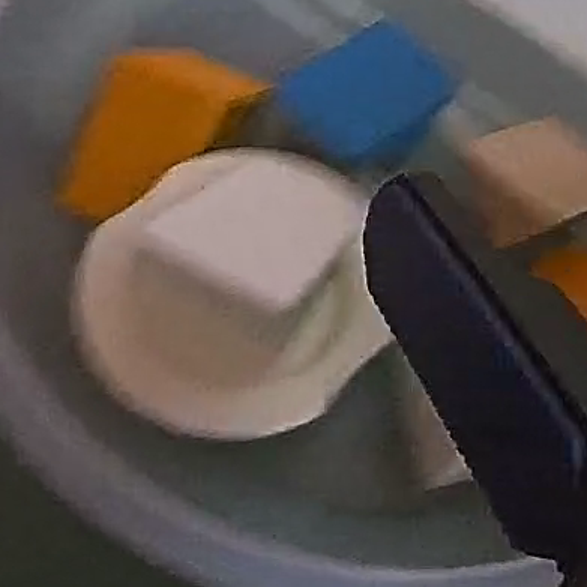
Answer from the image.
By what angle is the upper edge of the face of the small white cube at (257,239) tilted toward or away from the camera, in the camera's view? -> away from the camera by 26 deg
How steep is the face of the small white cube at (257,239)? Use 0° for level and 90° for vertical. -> 7 deg
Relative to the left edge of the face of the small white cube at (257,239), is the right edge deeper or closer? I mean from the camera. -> deeper
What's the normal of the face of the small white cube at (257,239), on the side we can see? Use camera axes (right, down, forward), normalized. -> [0.22, -0.38, -0.90]
